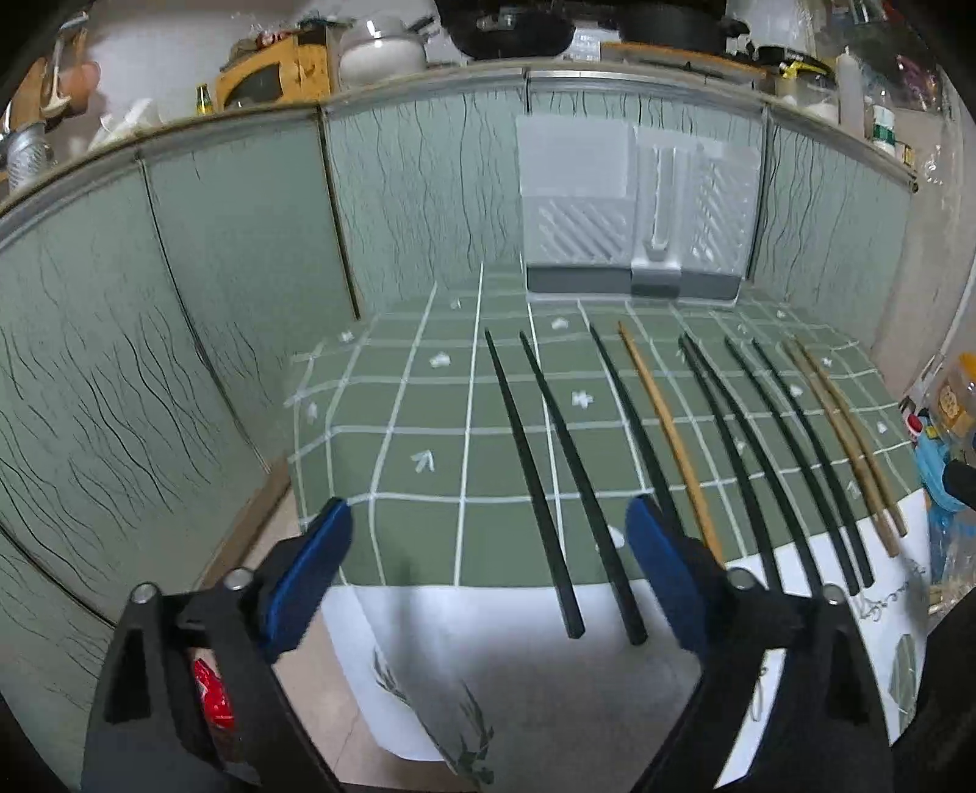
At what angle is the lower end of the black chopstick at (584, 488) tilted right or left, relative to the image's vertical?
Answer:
Right by 21 degrees.
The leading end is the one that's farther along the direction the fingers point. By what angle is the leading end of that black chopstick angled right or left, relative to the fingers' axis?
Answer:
Left by 9 degrees.
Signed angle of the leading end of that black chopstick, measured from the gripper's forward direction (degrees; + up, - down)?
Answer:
26
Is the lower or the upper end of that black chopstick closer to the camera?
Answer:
The lower end.
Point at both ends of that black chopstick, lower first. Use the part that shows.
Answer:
(639, 644) and (521, 332)
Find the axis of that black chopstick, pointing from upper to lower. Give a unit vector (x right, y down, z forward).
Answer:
[0.15, 0.64, -0.75]
